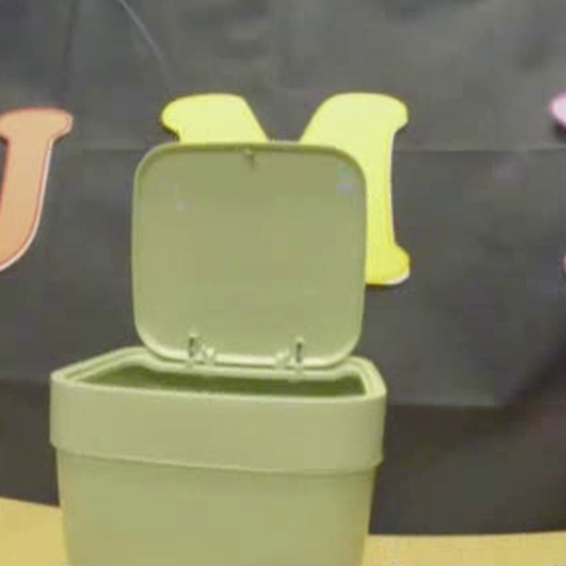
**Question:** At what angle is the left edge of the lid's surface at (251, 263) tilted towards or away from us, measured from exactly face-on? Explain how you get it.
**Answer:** Normal (right, down, forward): (-0.07, 0.09, -0.99)
Result: Away by 7 degrees

